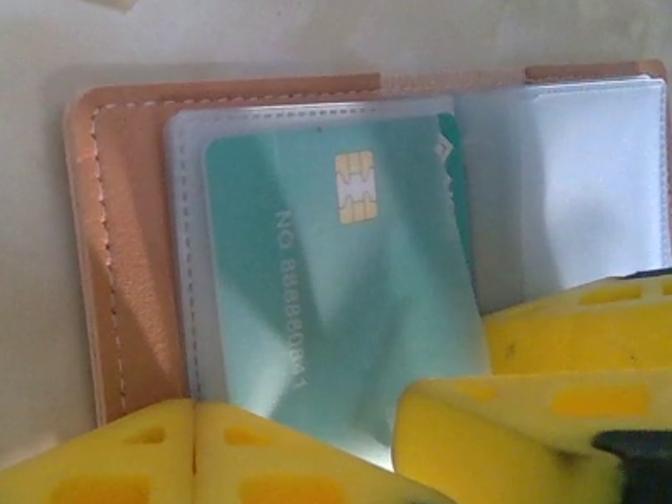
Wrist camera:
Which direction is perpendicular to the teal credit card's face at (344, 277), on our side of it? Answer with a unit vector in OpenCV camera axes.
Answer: [0.65, 0.04, -0.76]
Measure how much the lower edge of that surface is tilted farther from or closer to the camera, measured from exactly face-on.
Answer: 5 degrees farther
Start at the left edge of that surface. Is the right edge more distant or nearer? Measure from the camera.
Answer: More distant
